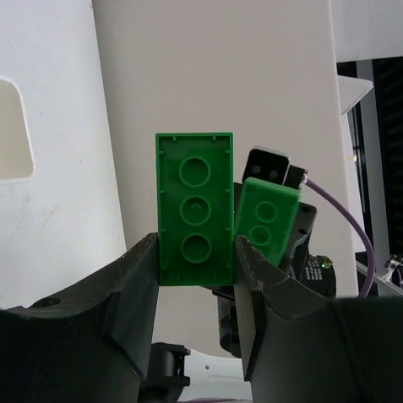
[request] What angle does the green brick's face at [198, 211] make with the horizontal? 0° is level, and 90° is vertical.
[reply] 87°
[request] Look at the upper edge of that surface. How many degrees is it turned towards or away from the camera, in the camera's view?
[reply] towards by 3°
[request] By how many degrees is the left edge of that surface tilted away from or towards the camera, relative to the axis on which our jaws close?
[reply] towards by 1°
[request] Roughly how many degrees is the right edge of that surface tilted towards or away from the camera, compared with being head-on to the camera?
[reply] towards by 2°
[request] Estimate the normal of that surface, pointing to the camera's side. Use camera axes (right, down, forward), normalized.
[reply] [-0.03, 0.02, -1.00]
